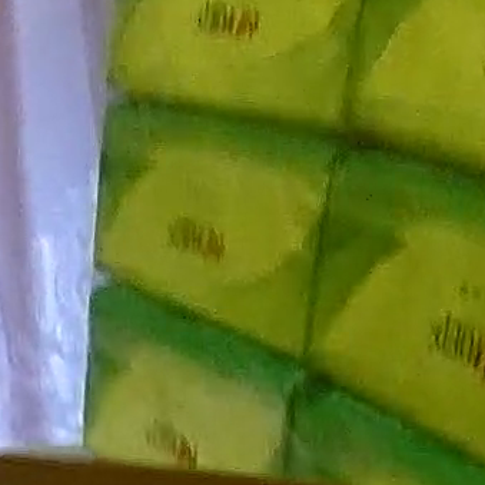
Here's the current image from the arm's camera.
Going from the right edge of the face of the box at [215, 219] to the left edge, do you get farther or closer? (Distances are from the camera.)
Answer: farther
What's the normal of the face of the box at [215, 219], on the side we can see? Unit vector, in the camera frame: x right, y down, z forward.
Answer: [-0.76, 0.00, -0.65]
